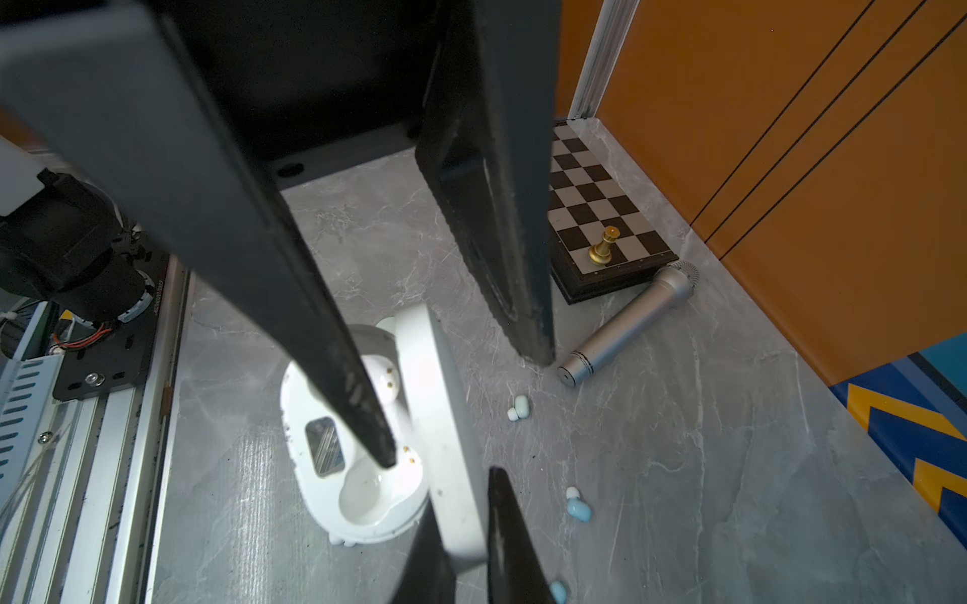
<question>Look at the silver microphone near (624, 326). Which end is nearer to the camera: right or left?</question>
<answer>Left.</answer>
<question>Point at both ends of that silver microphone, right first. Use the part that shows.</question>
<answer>(694, 265) and (561, 381)</answer>
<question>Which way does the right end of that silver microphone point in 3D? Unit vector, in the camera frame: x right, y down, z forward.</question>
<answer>x=0.79, y=-0.49, z=0.37</answer>
